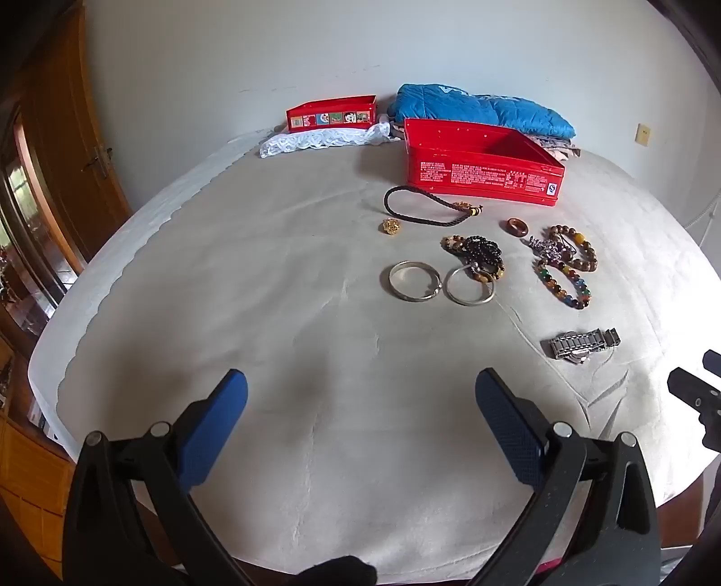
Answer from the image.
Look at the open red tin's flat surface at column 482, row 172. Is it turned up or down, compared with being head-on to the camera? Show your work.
Normal (right, down, forward): (-0.12, 0.70, -0.70)
Result: Down
